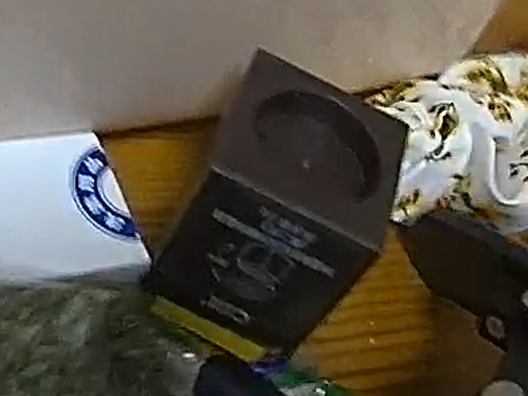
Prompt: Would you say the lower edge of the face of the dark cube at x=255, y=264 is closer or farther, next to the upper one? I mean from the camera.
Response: farther

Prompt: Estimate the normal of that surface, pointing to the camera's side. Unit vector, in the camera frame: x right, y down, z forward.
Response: (-0.16, 0.63, -0.76)

